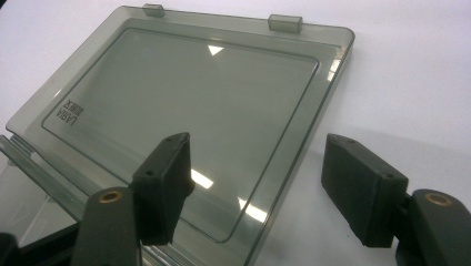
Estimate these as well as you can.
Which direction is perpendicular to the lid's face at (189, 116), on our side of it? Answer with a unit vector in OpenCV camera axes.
(-0.34, -0.35, -0.87)

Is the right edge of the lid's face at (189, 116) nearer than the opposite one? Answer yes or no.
yes

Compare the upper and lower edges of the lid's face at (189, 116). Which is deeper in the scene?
upper

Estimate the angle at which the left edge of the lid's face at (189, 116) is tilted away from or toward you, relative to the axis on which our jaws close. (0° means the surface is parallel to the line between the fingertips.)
20 degrees away

